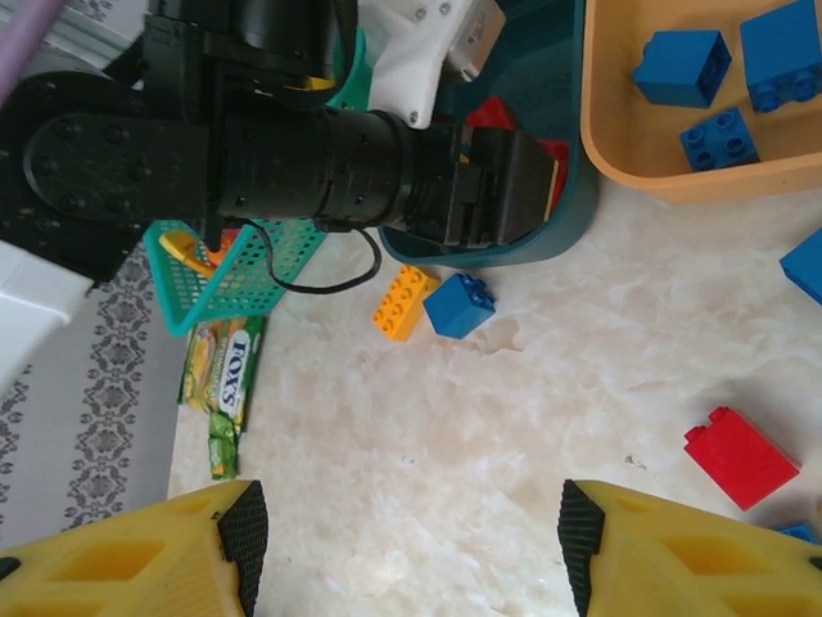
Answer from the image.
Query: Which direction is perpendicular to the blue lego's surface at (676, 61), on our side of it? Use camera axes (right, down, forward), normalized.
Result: [-0.68, -0.16, -0.72]
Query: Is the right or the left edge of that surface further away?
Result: left
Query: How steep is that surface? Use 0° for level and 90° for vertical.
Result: 2°
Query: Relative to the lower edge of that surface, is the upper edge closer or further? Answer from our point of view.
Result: further
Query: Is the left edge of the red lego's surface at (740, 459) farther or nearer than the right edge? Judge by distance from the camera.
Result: farther
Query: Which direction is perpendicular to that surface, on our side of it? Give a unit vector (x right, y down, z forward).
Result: [-0.66, -0.15, -0.73]
